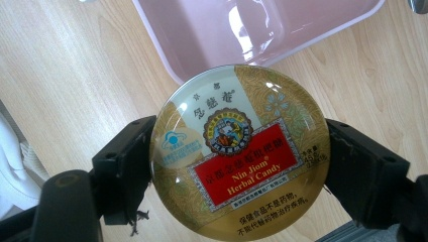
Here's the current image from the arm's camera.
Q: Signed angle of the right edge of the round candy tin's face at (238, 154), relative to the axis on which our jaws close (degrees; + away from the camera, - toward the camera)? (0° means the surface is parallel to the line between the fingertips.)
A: 3
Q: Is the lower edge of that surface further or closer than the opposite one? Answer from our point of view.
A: further
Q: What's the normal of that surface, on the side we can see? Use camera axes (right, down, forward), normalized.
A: x=0.05, y=0.13, z=-0.99
